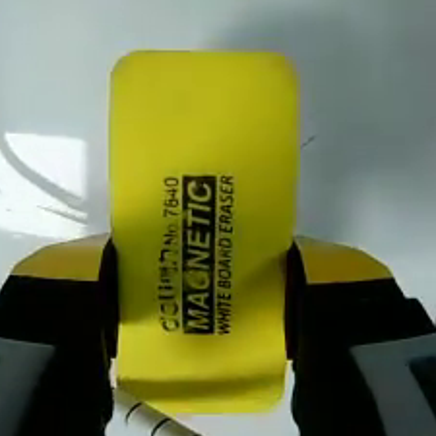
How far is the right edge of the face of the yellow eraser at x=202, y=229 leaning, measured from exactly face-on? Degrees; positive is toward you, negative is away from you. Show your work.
Normal (right, down, forward): [0.03, 0.21, -0.98]
Result: 0
